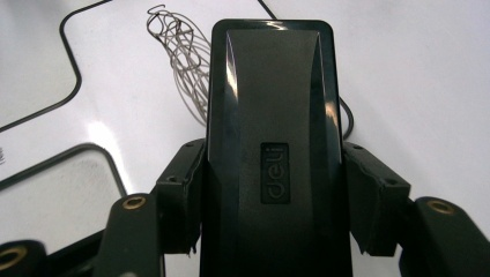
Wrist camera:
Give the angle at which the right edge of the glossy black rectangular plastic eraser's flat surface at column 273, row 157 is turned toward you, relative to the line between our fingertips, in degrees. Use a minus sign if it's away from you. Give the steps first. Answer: Normal (right, down, forward): (-0.03, -0.20, -0.98)
Line between the fingertips: (1.00, 0.01, 0.01)
Result: 2
